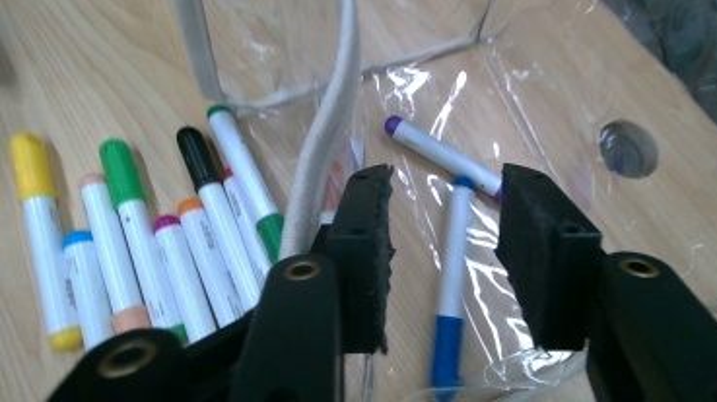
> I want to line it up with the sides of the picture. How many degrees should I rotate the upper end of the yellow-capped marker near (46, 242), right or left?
turn it right by 11 degrees
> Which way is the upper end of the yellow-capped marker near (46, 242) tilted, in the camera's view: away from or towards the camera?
away from the camera
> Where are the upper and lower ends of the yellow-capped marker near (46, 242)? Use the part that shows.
(25, 134) and (66, 351)
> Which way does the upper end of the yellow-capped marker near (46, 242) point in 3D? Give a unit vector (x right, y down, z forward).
x=-0.37, y=-0.89, z=0.25
